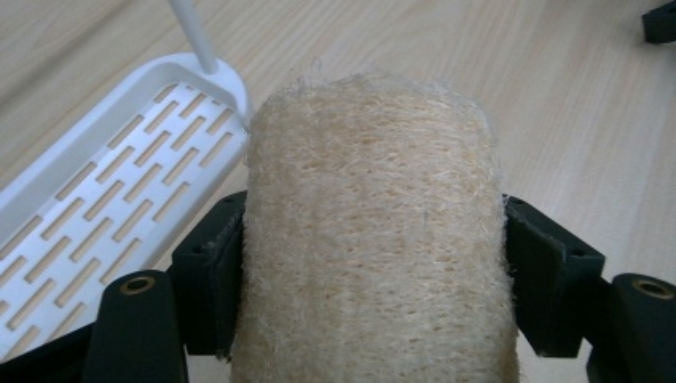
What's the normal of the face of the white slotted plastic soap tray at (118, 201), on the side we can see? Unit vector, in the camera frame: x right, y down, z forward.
[0.01, -0.37, -0.93]
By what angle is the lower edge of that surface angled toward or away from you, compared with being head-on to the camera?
23° toward
